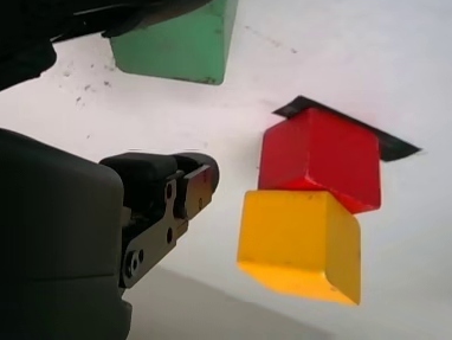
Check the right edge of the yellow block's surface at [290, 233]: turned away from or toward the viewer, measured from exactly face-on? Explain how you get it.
Normal (right, down, forward): x=-0.53, y=-0.40, z=-0.75
Result: Toward.

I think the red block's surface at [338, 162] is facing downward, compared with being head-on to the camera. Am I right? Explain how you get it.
Normal (right, down, forward): x=0.50, y=-0.27, z=-0.82
Result: No.

